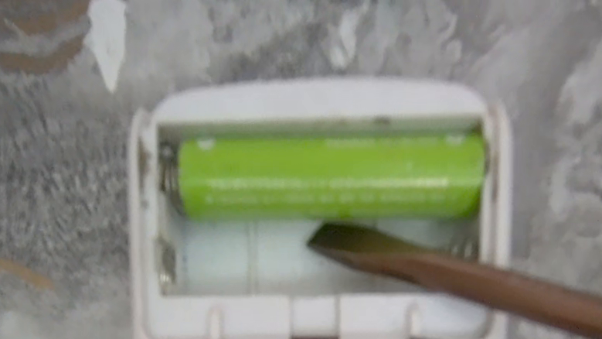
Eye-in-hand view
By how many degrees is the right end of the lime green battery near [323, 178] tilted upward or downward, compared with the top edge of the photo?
upward by 1 degree

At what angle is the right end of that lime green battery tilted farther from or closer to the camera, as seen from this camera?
closer to the camera by 5 degrees

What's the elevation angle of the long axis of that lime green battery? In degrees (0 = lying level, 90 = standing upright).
2 degrees

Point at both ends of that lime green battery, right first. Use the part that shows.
[484, 174] and [165, 182]

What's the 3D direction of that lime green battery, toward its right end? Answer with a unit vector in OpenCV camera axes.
x=0.99, y=-0.03, z=-0.13

